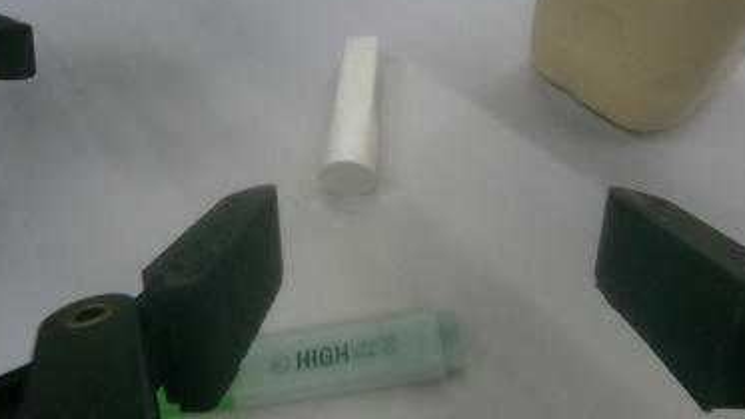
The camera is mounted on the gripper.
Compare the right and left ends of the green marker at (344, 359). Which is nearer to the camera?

Right

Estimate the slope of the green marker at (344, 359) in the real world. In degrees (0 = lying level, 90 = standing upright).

1°

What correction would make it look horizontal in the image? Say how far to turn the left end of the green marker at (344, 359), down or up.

Turn it 10° up

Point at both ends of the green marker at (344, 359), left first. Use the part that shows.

(217, 380) and (460, 339)

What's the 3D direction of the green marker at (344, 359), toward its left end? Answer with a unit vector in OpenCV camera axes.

(-0.98, 0.18, 0.10)

